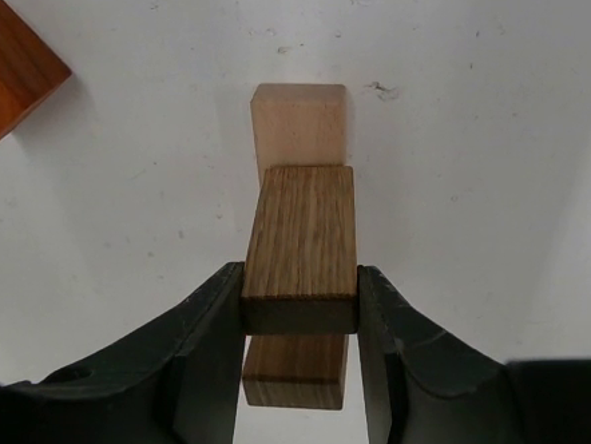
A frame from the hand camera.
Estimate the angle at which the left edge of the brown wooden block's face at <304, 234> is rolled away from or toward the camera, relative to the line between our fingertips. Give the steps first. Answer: Normal (right, down, forward): (-0.06, -0.78, -0.62)
Line between the fingertips: (1.00, -0.01, -0.05)
Result: away by 1°
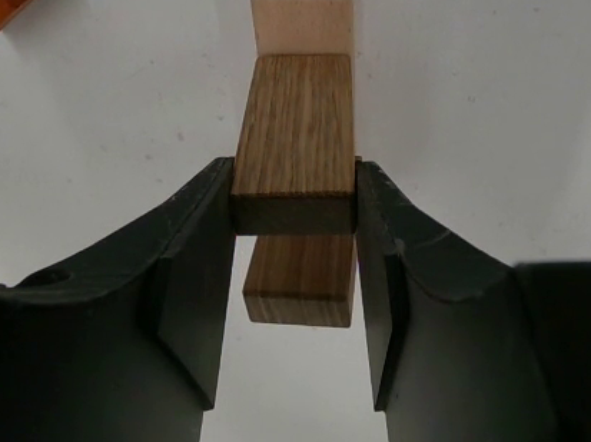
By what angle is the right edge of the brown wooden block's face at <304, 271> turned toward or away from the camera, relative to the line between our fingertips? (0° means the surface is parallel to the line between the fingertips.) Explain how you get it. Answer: Normal (right, down, forward): (-0.11, -0.52, -0.85)
Line between the fingertips: (1.00, 0.00, -0.04)
Result: toward by 4°
